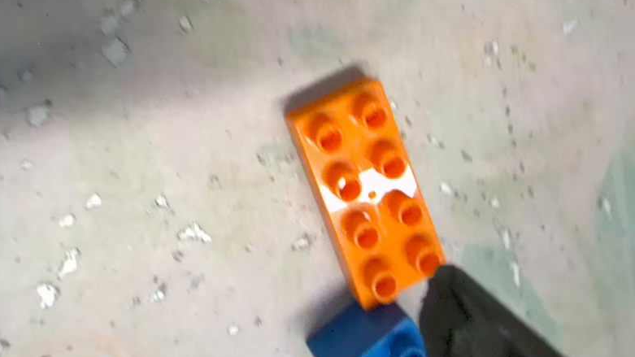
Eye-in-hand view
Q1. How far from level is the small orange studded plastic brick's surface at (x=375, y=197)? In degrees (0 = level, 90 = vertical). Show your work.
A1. Normal (right, down, forward): x=0.36, y=0.32, z=-0.87
Up: x=0.39, y=0.32, z=-0.86
Result: 1°

